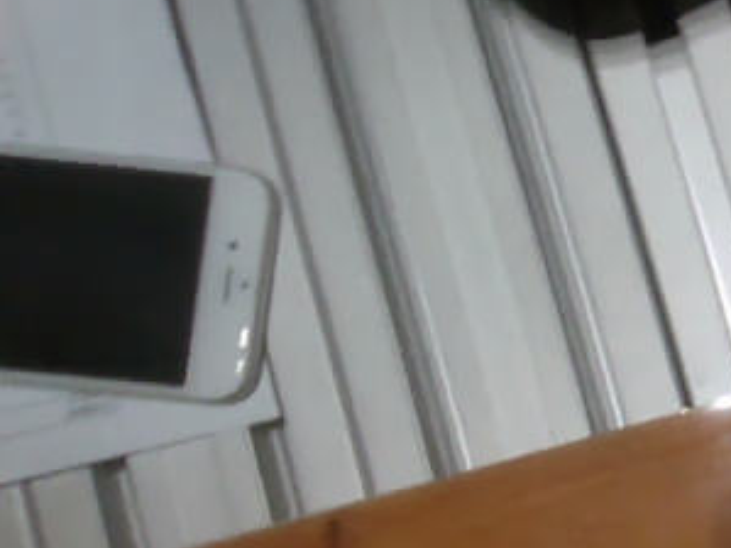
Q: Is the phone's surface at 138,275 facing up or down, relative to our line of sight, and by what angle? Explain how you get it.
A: Normal (right, down, forward): (-0.32, -0.16, -0.93)
Result: 10° up
